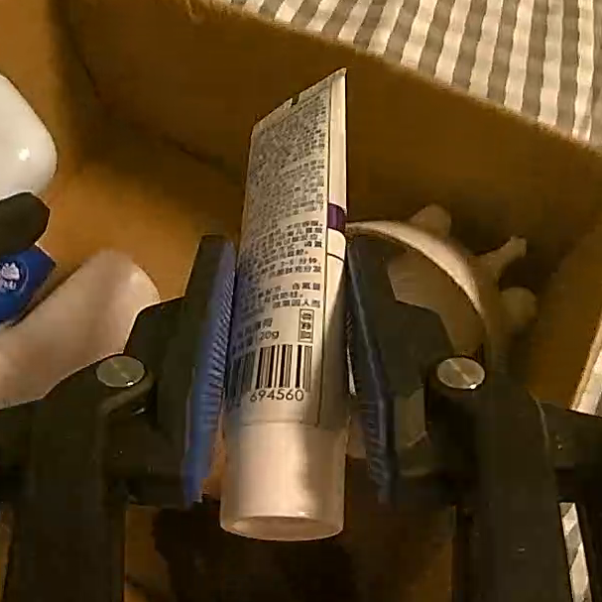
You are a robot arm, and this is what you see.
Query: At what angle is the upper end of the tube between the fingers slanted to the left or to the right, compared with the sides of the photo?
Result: to the right by 3 degrees
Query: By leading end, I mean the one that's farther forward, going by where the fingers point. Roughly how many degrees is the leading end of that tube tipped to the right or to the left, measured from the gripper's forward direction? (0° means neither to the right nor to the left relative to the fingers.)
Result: to the right by 3 degrees
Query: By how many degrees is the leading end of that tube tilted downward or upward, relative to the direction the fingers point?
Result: upward by 24 degrees
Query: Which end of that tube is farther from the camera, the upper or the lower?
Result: the upper end
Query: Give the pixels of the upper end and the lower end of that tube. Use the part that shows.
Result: column 301, row 68 and column 280, row 541
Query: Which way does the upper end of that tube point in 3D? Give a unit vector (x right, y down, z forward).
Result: [0.03, -0.85, 0.53]
